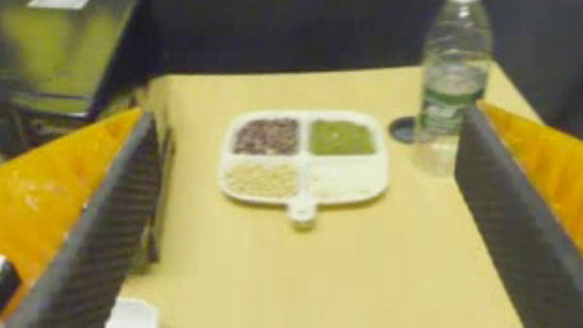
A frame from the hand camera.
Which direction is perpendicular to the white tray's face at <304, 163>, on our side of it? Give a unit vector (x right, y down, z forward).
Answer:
[-0.05, -0.73, -0.68]
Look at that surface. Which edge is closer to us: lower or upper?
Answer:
Lower.
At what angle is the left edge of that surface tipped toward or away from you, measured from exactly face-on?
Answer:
Away by 3 degrees.
